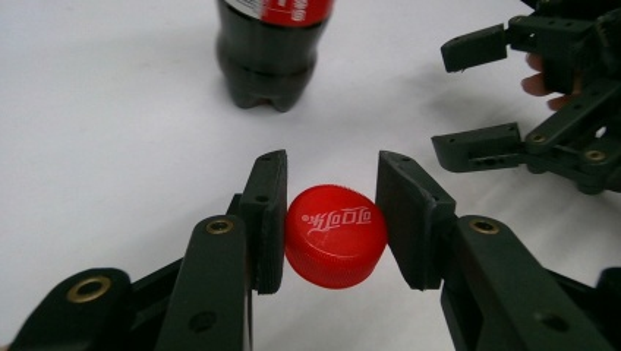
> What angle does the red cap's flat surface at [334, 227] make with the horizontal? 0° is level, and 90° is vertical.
12°
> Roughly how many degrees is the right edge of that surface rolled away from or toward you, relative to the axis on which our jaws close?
7° away
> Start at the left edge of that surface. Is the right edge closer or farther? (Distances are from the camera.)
farther
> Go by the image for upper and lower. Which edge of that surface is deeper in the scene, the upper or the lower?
upper
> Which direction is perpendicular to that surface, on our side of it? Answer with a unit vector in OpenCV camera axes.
(0.11, -0.67, -0.73)
